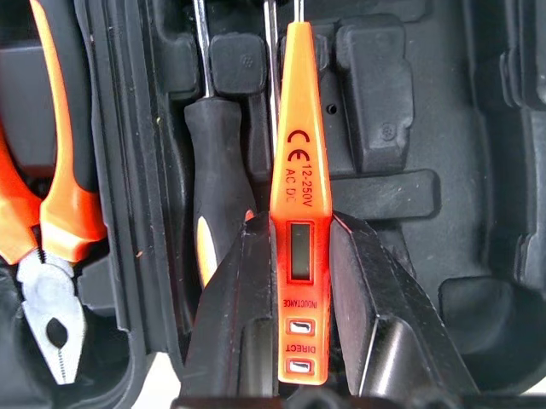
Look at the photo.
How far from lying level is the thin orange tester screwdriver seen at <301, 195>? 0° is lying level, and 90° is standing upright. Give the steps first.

Ends: upper <298, 0>; lower <304, 384>
Axis, lower to upper (right, down, forward): x=-0.02, y=-1.00, z=-0.07
Up: x=0.03, y=0.10, z=-0.99
Result: 2 degrees

